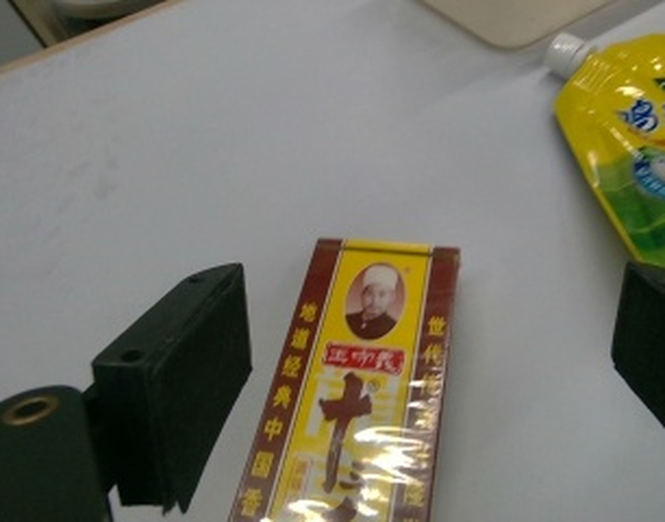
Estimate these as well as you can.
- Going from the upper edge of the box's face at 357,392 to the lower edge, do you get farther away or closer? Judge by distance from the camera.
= closer
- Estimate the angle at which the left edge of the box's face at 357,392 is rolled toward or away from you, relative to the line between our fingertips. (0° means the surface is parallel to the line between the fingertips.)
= 6° away from me
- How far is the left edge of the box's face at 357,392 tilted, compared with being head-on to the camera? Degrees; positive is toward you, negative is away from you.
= -9
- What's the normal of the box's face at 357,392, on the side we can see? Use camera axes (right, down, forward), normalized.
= x=-0.18, y=-0.57, z=-0.80
